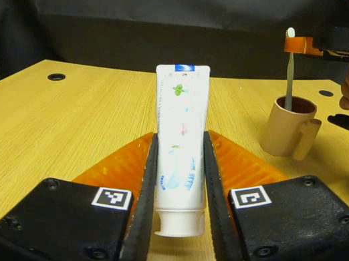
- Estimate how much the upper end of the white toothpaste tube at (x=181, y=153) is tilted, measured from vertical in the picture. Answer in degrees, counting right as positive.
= 0
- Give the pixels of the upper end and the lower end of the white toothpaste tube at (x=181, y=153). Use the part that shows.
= (x=181, y=65) and (x=181, y=237)
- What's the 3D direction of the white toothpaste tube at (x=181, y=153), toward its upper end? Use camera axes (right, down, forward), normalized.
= [0.01, -1.00, 0.05]
